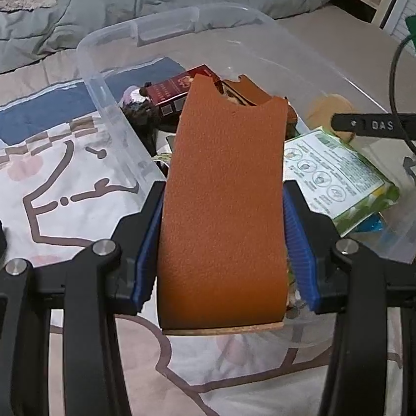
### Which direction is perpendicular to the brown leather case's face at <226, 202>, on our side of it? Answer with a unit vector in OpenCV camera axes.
(0.04, -0.36, -0.93)

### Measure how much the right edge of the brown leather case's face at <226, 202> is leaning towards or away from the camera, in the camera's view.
6 degrees away from the camera

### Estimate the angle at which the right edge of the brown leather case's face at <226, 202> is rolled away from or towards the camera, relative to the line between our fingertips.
4 degrees away from the camera

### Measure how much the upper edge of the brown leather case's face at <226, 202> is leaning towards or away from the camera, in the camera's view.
22 degrees away from the camera

